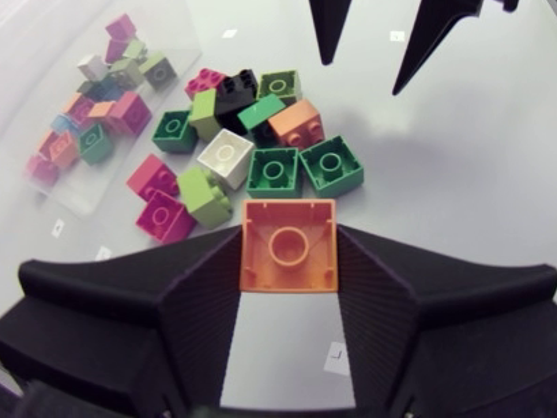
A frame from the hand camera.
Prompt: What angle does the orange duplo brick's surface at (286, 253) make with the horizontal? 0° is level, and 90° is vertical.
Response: 19°

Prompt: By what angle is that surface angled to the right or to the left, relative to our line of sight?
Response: to the left by 1°

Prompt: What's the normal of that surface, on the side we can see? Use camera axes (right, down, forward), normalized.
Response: [-0.04, -0.16, -0.99]

